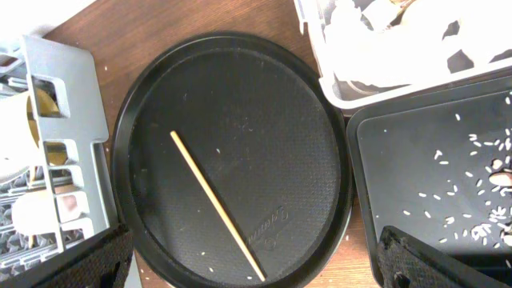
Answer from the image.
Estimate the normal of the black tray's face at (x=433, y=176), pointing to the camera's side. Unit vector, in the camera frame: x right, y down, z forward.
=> x=-0.37, y=0.02, z=-0.93
